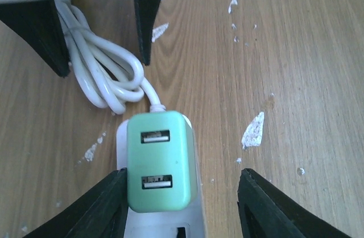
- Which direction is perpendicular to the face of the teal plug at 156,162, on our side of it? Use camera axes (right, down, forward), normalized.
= (-0.13, -0.24, -0.96)
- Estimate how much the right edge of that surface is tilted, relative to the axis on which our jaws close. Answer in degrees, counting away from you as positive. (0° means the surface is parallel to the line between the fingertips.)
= -7
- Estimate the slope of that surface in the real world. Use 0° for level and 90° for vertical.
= 1°
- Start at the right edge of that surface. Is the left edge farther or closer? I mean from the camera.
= farther
